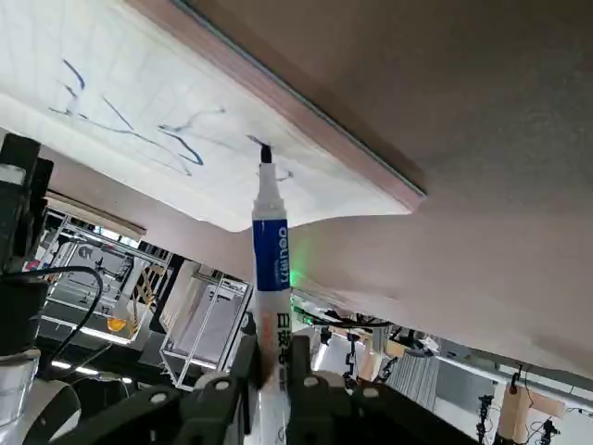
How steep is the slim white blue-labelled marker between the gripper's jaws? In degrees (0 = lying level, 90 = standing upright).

59 degrees.

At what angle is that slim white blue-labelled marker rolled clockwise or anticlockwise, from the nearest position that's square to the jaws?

Anticlockwise by 1 degree.

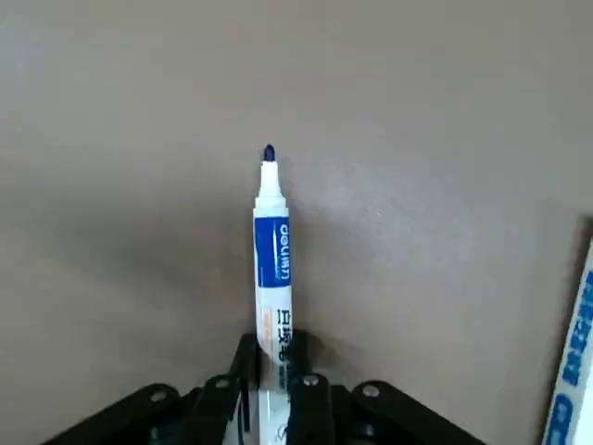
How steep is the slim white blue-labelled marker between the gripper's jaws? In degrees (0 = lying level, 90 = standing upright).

1 degree.

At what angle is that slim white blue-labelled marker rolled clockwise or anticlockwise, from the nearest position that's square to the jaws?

Anticlockwise by 1 degree.

